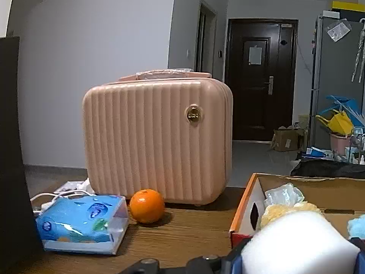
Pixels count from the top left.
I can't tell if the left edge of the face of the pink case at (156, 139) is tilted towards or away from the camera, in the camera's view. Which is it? away from the camera
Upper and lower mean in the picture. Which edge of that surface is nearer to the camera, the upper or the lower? the upper edge
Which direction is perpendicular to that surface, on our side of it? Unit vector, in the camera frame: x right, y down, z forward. x=-0.32, y=0.17, z=-0.93
